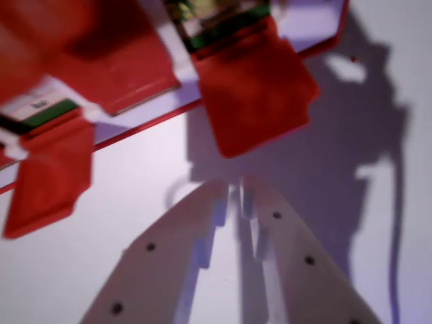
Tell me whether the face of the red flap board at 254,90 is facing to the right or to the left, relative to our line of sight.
to the left
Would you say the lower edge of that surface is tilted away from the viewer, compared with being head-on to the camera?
no
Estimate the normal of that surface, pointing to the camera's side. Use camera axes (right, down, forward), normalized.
[-0.31, -0.40, -0.86]
